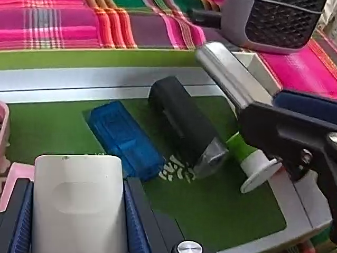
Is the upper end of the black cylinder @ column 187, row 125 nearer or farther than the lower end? Farther.
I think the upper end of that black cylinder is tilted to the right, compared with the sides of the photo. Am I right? No.
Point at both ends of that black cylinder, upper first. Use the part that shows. column 156, row 81 and column 217, row 171
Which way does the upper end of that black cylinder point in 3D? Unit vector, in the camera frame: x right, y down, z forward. [-0.50, -0.75, 0.43]
